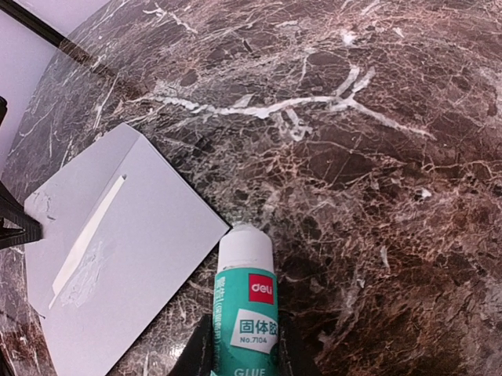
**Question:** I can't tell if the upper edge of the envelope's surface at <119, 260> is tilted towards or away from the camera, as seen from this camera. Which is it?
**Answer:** Away from the camera.

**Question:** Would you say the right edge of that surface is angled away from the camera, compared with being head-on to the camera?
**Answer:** No.

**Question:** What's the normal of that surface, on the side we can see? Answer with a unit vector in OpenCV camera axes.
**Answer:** [-0.41, -0.30, -0.86]

